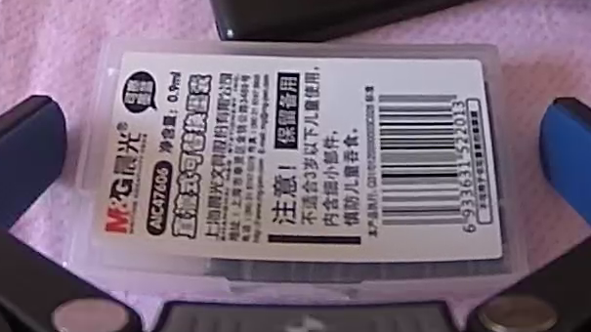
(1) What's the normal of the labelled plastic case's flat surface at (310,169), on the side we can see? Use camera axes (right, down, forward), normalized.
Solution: (-0.04, -0.34, -0.94)
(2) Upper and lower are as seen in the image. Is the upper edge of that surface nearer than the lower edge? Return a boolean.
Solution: false
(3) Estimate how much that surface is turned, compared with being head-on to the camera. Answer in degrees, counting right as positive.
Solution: -1
